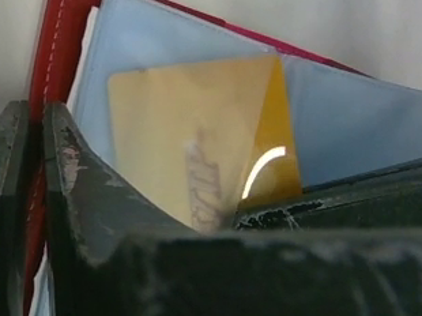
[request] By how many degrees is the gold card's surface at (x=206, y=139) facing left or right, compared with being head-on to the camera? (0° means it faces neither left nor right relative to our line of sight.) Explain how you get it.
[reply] Normal (right, down, forward): [0.49, 0.06, -0.87]
Result: 29 deg right
